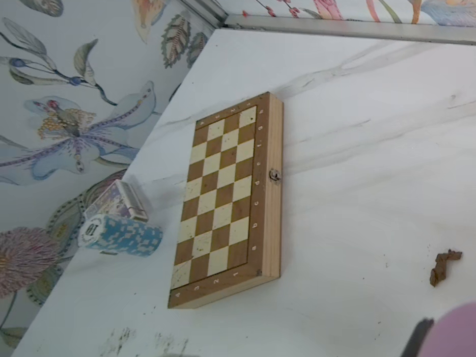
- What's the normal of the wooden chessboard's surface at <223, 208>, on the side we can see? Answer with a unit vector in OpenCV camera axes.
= (-0.71, -0.36, -0.61)
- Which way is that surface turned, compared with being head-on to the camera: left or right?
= left
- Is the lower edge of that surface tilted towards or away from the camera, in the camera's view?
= towards
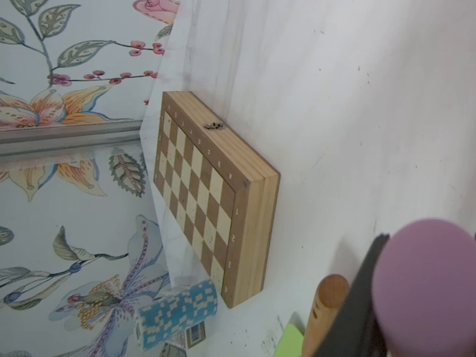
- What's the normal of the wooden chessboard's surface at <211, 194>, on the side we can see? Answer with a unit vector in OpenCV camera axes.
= (-0.91, 0.15, -0.39)
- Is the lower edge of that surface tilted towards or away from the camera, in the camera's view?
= away
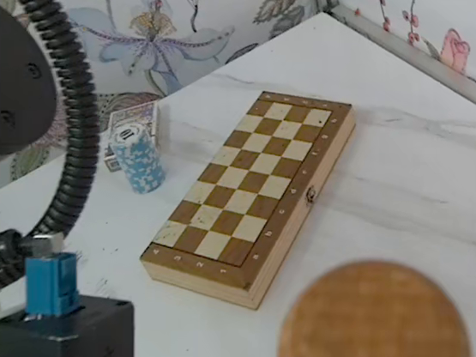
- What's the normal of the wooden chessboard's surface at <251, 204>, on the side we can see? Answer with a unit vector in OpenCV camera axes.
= (-0.29, -0.70, -0.65)
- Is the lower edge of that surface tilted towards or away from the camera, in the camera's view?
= towards
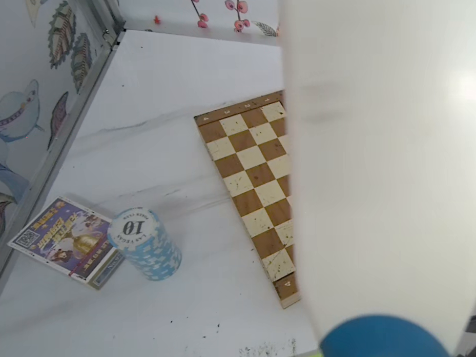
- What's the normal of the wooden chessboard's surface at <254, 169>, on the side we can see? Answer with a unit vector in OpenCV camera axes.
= (-0.17, -0.59, -0.79)
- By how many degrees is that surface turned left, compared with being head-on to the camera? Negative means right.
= 9
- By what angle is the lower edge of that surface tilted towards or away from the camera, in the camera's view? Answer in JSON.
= {"direction": "towards", "degrees": 38}
